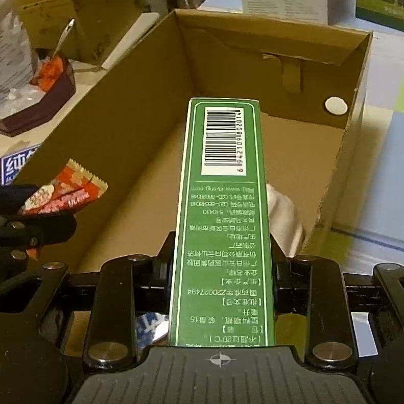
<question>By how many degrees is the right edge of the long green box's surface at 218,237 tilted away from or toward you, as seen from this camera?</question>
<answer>toward me by 1 deg</answer>
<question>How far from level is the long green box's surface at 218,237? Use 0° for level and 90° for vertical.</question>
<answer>9 deg</answer>
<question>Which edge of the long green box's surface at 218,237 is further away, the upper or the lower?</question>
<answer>the upper edge</answer>
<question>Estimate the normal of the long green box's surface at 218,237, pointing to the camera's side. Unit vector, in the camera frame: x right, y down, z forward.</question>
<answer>(-0.05, -0.53, -0.85)</answer>
